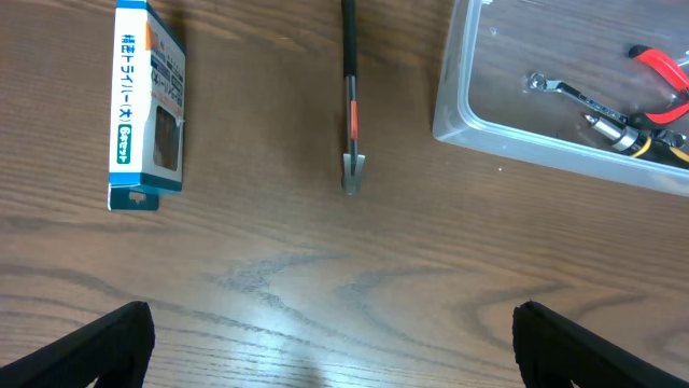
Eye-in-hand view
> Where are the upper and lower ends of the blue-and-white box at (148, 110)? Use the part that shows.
(146, 0) and (149, 209)
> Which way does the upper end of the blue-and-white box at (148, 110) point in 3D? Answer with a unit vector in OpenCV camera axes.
(-0.02, -1.00, 0.00)
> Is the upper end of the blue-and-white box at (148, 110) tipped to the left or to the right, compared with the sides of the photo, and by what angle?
Left by 1°
